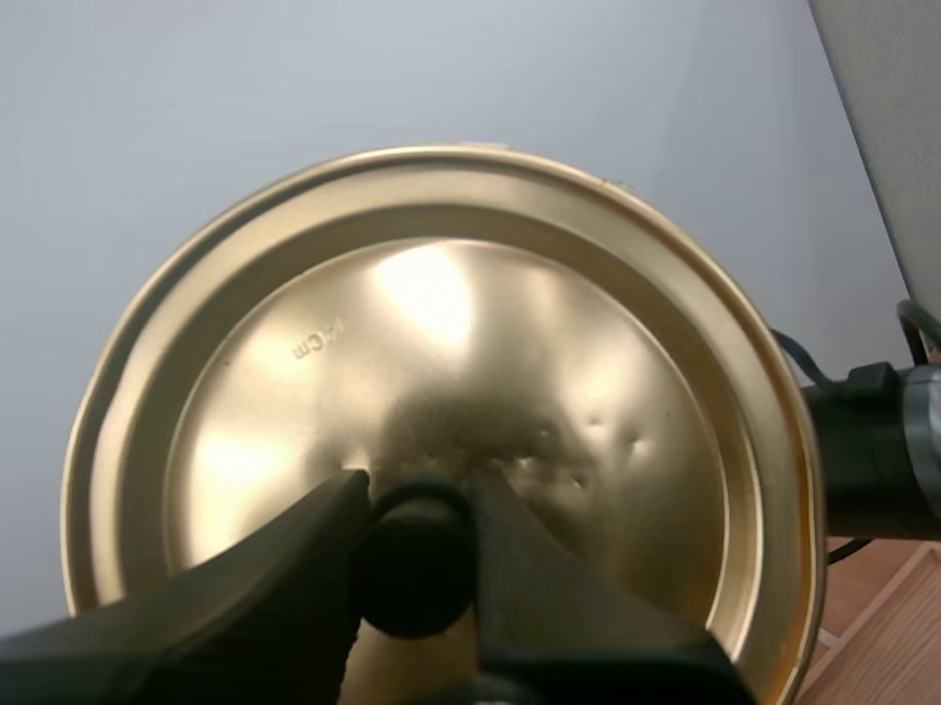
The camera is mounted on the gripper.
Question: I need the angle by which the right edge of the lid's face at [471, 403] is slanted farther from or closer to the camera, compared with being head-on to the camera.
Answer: Closer to the camera by 5 degrees

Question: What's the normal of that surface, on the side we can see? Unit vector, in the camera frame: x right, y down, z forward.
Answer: x=-0.09, y=0.01, z=-1.00

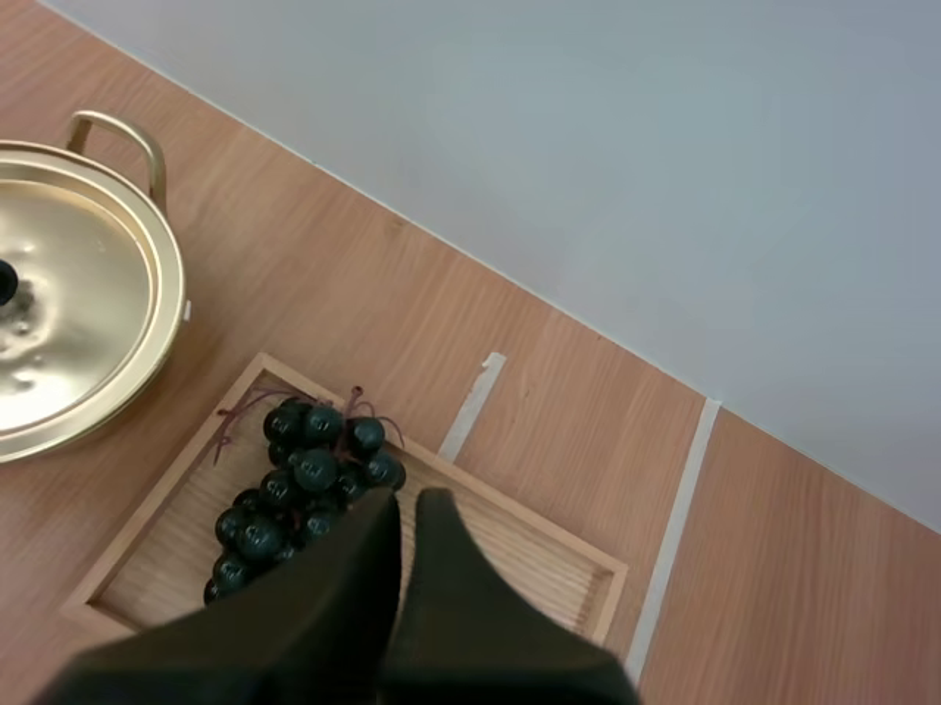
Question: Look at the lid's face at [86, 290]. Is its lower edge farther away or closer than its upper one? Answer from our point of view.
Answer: Closer

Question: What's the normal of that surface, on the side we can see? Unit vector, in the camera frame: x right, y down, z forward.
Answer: x=0.33, y=-0.40, z=-0.85

